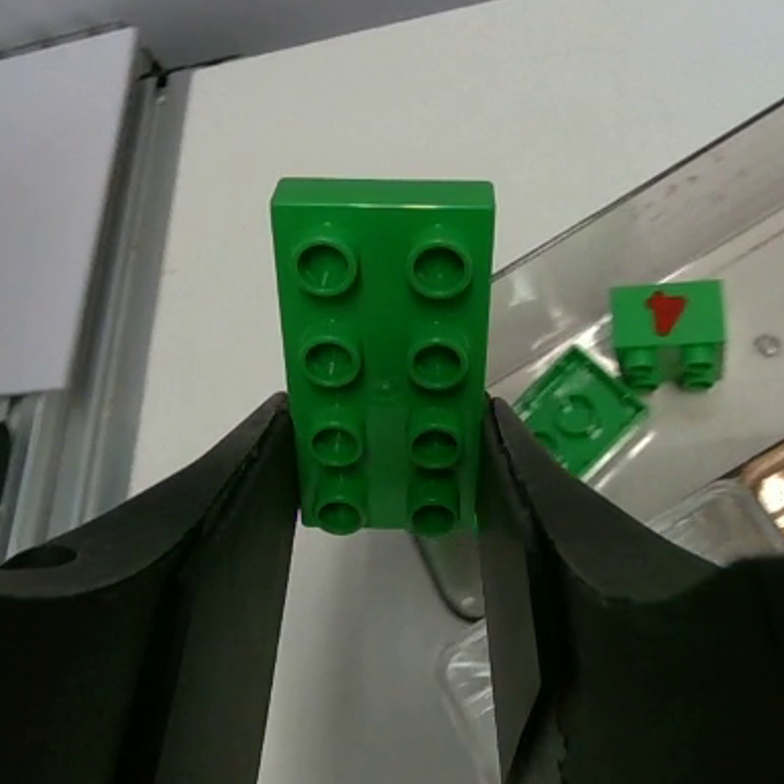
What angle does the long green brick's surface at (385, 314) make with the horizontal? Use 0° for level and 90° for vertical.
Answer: 55°
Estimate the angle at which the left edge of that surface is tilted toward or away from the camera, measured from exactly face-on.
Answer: Away by 4°
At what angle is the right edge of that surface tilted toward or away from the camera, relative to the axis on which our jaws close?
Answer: Toward by 1°
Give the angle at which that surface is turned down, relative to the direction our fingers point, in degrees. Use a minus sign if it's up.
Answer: -21
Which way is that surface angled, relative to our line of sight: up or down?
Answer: Down
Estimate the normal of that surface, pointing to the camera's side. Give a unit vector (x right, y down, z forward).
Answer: (-0.06, 0.56, -0.82)
